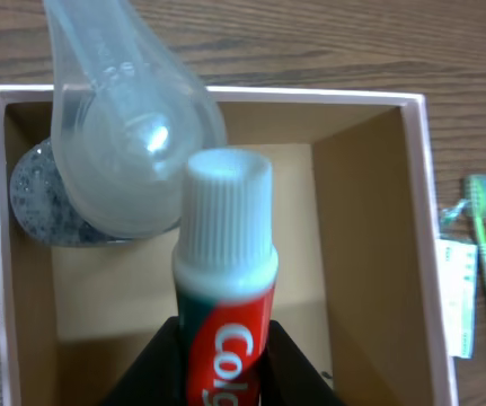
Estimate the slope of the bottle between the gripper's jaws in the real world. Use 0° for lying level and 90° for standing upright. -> 21°
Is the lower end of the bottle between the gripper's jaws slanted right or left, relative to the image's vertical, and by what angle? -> 0°
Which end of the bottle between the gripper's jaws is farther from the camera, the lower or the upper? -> Lower
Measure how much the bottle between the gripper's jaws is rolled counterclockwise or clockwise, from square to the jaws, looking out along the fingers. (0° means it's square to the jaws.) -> 0°
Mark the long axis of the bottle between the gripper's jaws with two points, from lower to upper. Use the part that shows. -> <225, 405> and <226, 149>
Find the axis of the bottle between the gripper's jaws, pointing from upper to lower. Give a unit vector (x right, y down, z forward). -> [-0.02, 0.95, 0.30]
